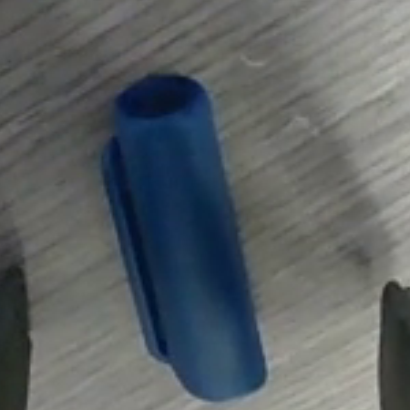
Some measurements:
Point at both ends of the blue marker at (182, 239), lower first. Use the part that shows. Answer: (215, 403) and (149, 77)
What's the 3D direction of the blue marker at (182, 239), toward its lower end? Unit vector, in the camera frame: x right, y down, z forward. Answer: (0.16, 0.84, 0.51)
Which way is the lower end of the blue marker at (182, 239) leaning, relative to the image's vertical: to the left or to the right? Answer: Right.
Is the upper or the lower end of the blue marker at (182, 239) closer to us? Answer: Upper.
